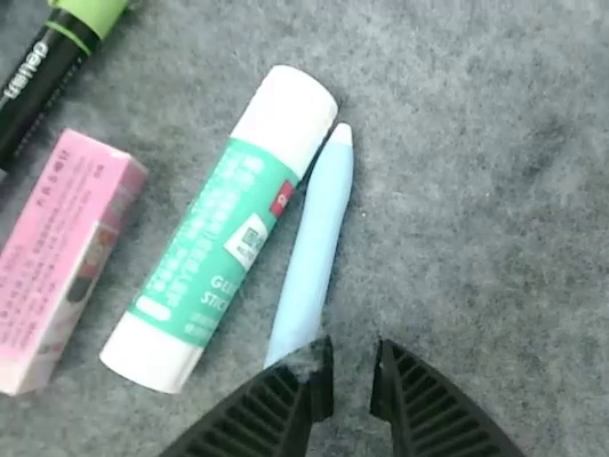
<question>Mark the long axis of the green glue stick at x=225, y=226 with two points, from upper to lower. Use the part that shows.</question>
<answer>x=310, y=76 and x=136, y=382</answer>
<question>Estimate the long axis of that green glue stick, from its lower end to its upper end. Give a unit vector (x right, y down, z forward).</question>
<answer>x=0.47, y=-0.87, z=0.16</answer>
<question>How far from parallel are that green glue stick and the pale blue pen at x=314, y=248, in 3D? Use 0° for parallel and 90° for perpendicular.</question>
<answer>14°.</answer>
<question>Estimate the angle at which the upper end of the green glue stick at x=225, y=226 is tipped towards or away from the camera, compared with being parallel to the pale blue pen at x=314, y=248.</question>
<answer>1° towards.</answer>
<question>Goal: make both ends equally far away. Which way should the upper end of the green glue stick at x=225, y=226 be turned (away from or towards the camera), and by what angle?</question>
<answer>Turn it 6° towards the camera.</answer>
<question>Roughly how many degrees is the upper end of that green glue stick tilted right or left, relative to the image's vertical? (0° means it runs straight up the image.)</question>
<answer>30° right.</answer>
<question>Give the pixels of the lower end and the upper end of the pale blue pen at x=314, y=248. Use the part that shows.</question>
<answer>x=283, y=371 and x=345, y=123</answer>
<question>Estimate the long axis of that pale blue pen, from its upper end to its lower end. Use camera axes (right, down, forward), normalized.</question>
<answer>x=-0.25, y=0.96, z=-0.15</answer>
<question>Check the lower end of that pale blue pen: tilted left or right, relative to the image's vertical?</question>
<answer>Left.</answer>
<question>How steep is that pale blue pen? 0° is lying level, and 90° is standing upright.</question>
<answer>1°.</answer>
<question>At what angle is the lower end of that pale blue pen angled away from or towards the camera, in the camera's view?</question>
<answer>7° towards.</answer>
